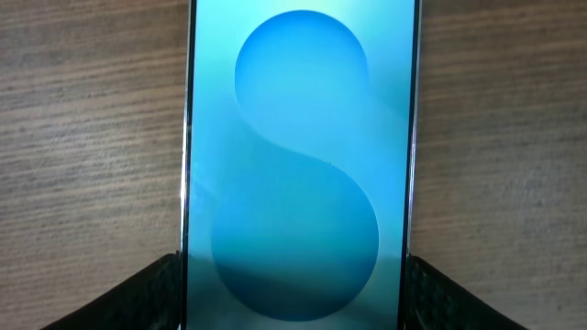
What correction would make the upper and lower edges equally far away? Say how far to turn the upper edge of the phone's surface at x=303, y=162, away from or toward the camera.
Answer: 0 degrees
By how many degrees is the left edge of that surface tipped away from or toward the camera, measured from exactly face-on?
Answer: Toward the camera by 2 degrees
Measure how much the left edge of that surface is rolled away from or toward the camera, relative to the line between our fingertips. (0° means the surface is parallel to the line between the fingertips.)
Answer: Toward the camera by 1 degree
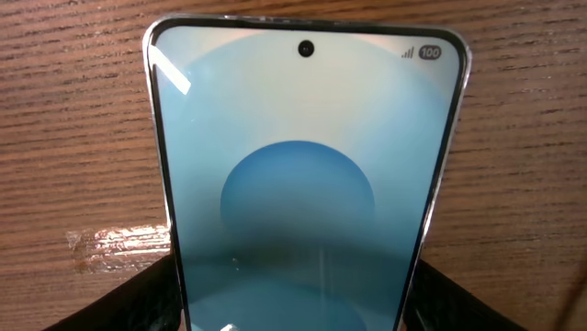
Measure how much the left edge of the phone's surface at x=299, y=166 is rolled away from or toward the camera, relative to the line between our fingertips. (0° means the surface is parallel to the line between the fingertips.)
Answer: 0 degrees
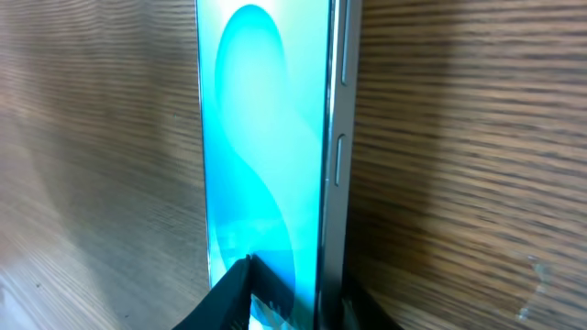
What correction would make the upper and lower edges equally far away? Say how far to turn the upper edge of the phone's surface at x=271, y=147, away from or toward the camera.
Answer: Turn it away from the camera by 8 degrees
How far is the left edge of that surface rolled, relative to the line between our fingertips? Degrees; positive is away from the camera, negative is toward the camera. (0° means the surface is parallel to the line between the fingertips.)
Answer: 40
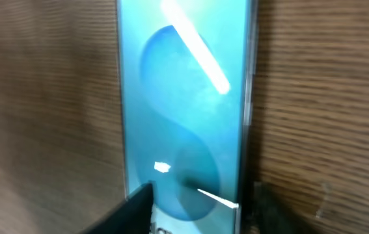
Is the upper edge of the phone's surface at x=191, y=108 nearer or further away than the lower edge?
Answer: Nearer
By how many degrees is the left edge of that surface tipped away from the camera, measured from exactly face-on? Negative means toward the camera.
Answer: 31
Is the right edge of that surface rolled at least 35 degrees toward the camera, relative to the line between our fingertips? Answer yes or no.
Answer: No
